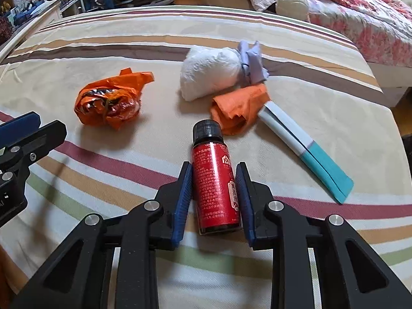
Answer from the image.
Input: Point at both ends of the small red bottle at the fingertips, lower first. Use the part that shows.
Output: 221,232 and 205,119
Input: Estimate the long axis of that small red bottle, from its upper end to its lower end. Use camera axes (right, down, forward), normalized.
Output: [0.11, 0.87, -0.48]
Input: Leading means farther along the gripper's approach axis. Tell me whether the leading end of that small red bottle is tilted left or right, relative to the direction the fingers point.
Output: left
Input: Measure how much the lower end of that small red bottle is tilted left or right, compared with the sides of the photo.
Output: 8° right
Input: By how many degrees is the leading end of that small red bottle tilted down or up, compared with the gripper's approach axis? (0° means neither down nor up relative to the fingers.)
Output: 36° up
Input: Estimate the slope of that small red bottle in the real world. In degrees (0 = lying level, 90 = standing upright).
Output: 0°
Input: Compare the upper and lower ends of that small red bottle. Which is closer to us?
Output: lower
